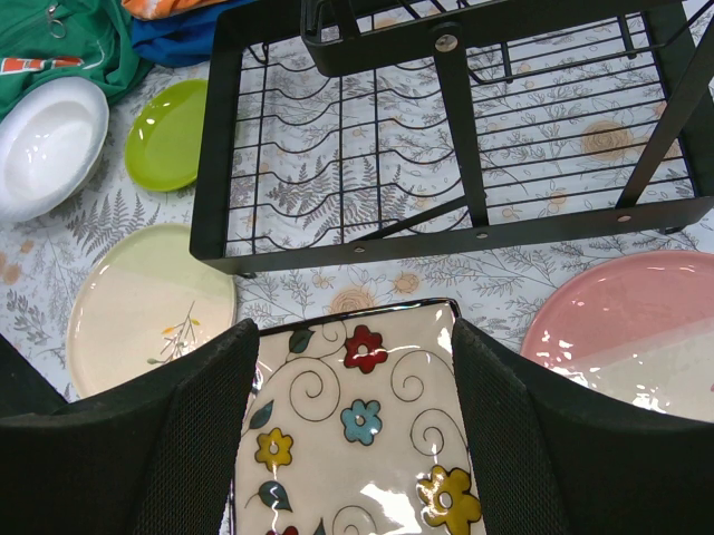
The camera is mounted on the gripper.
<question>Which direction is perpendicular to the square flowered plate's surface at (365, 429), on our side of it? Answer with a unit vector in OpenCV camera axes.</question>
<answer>x=-0.31, y=-0.30, z=-0.90</answer>
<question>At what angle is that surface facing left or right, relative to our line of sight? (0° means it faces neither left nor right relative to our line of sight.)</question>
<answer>17 deg left</answer>
